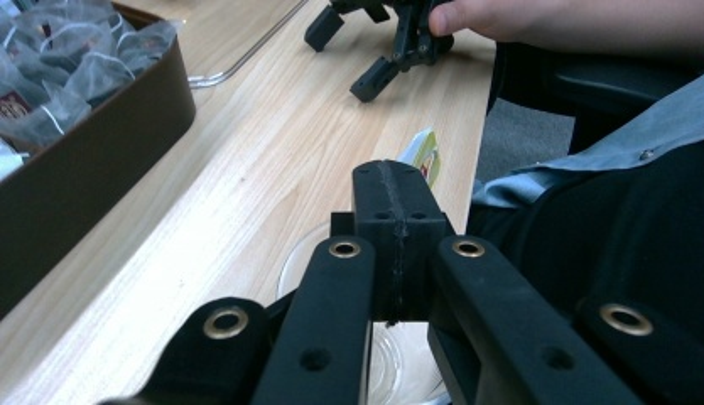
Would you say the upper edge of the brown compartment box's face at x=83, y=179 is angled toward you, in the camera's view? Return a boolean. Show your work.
Normal (right, down, forward): (0.93, 0.33, -0.13)
Result: true
